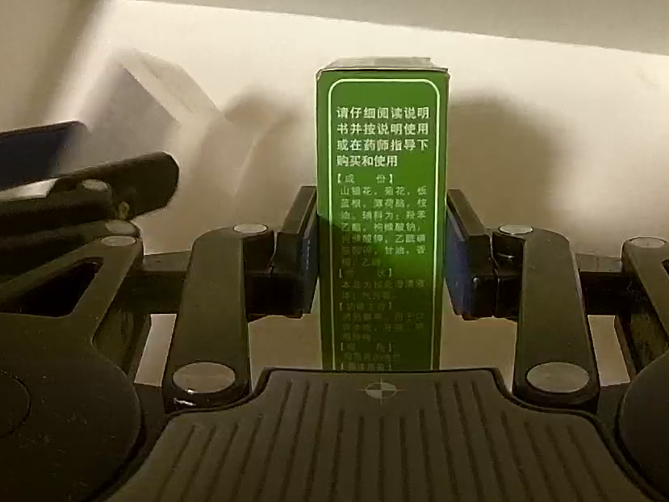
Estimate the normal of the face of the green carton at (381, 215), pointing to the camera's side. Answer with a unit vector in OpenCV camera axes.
[-0.08, 0.26, -0.96]
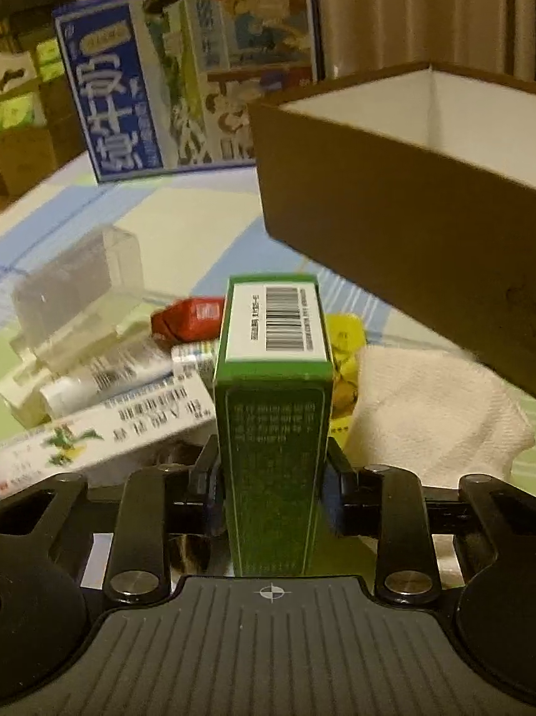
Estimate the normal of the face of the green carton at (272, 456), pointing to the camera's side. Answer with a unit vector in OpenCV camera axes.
[-0.04, 0.48, -0.88]
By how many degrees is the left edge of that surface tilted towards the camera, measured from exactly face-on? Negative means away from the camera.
-2
